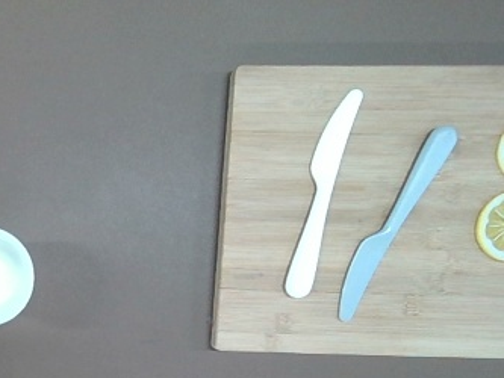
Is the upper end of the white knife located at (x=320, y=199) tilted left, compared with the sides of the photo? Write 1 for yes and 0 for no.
0
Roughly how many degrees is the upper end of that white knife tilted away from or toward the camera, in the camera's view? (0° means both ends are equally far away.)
9° away from the camera.
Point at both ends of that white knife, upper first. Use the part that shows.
(x=345, y=89) and (x=297, y=297)
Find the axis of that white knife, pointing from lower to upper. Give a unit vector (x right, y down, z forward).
(0.16, -0.97, 0.16)
